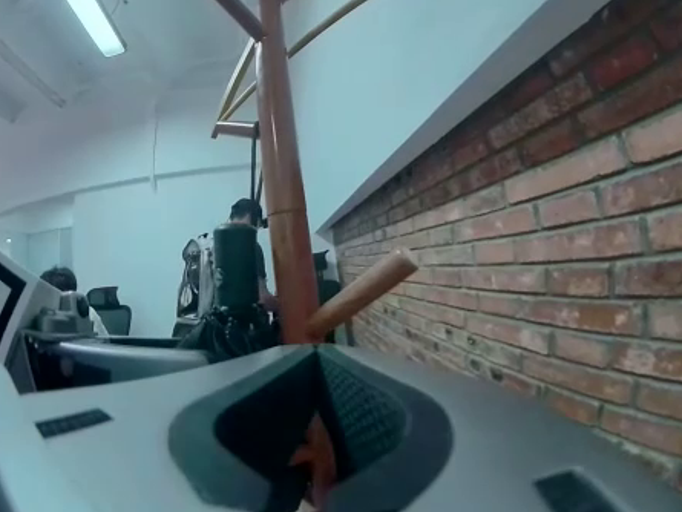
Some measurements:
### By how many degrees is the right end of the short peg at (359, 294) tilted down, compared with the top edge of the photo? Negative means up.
-37

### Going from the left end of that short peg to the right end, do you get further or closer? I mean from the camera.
Closer

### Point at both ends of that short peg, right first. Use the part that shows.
(411, 253) and (305, 334)

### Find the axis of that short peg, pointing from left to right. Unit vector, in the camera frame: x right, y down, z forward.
(0.63, -0.61, -0.48)

